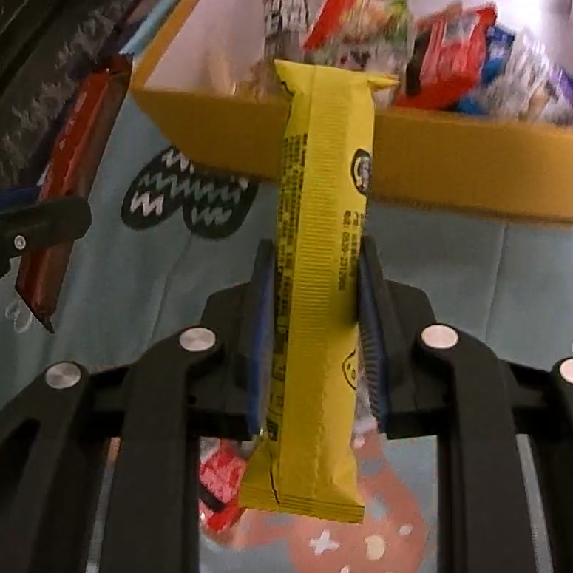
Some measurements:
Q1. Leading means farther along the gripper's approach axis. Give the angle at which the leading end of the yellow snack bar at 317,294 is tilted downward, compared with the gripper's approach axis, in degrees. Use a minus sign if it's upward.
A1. -63

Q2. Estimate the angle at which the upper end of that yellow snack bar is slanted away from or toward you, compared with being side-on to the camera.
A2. 10° toward me

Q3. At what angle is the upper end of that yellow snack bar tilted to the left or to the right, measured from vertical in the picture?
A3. 3° to the right

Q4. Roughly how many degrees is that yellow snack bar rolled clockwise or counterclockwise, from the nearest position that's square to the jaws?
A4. 4° clockwise

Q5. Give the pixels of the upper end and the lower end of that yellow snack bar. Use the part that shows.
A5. 330,63 and 303,521

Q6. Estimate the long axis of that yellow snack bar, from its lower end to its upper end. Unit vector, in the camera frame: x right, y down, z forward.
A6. x=0.06, y=-0.99, z=-0.11

